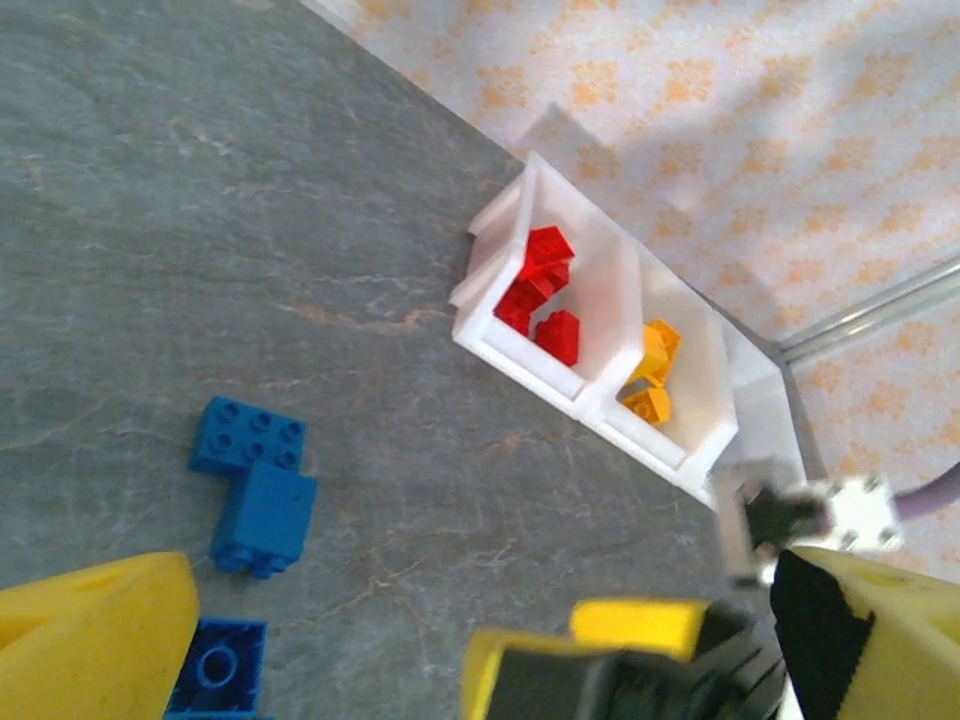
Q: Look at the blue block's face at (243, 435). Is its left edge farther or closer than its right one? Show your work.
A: Normal (right, down, forward): [0.62, -0.43, -0.65]
Result: closer
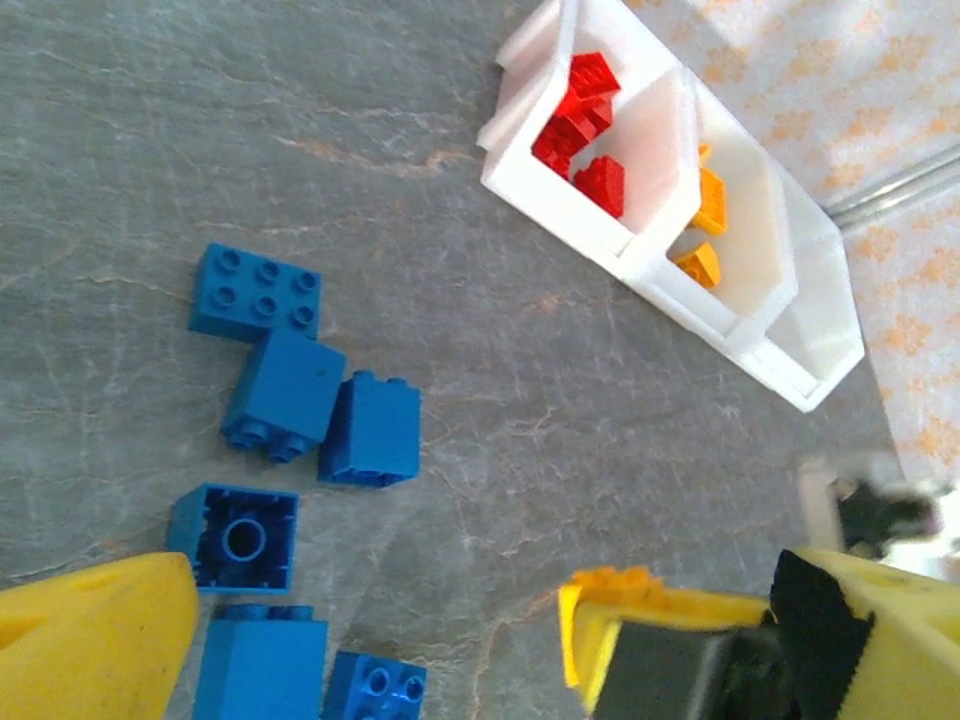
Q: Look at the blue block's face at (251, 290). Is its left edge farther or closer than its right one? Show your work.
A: Normal (right, down, forward): [0.62, -0.28, -0.73]
Result: closer
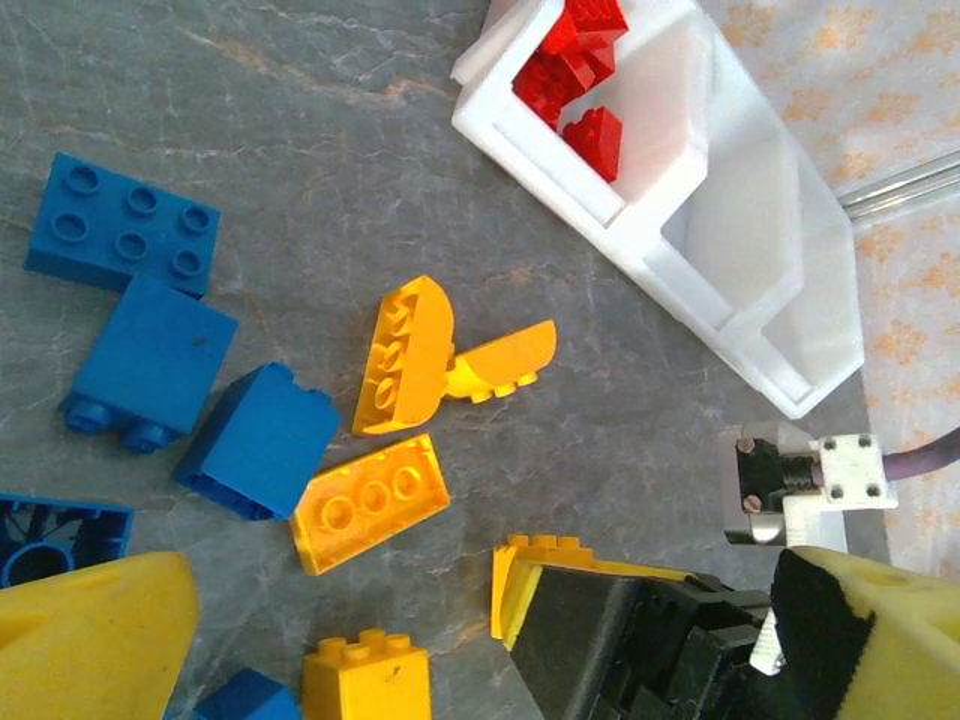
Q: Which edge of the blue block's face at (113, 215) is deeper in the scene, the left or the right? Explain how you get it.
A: Normal (right, down, forward): [0.66, -0.18, -0.73]
Result: the right edge
